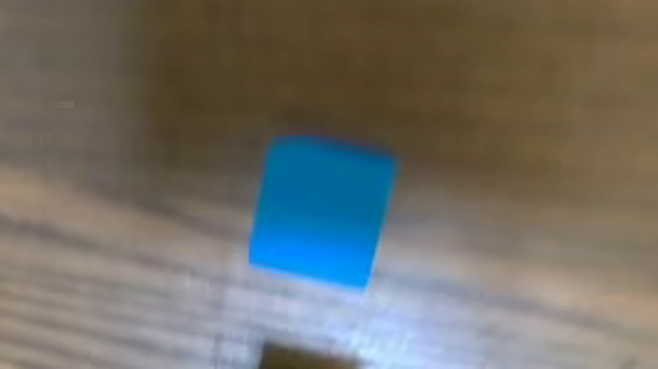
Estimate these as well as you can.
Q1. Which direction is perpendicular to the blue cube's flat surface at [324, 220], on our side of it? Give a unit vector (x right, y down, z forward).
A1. (-0.12, -0.13, -0.99)

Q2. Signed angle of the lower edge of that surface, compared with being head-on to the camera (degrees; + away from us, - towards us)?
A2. -5

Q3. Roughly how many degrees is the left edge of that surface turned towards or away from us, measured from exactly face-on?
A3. 7 deg away.

